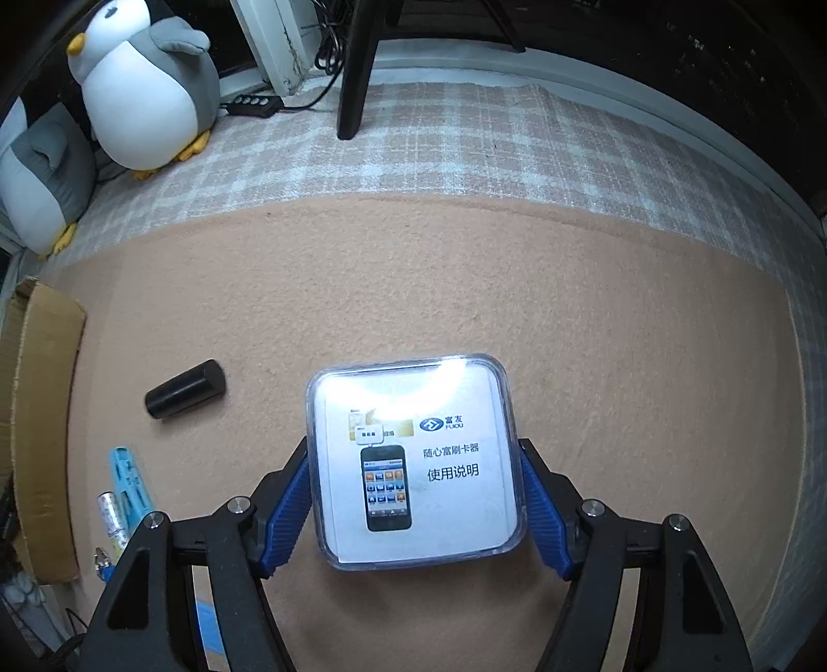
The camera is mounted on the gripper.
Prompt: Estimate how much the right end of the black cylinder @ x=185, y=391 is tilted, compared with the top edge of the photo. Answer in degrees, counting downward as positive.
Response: -26

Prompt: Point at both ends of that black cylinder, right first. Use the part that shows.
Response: x=223, y=373 and x=147, y=410

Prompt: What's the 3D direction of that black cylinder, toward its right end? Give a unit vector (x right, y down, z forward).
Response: (0.94, -0.35, 0.06)

